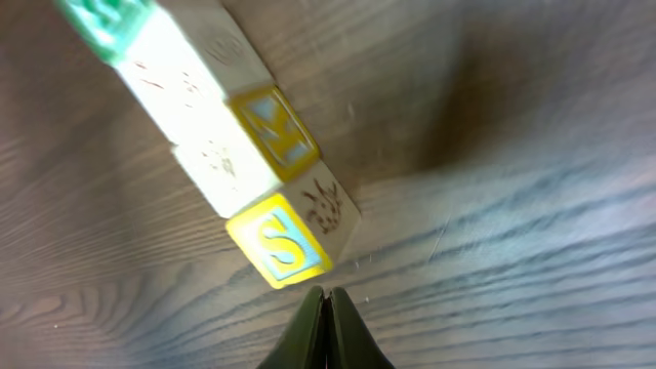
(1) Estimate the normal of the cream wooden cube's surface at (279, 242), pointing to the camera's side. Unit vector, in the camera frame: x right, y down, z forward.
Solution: (-0.33, 0.33, -0.89)
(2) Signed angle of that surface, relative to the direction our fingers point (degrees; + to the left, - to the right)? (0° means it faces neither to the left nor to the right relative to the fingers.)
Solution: 19
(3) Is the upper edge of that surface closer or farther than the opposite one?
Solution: closer
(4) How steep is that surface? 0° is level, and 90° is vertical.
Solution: 5 degrees
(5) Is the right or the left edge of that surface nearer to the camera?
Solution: right
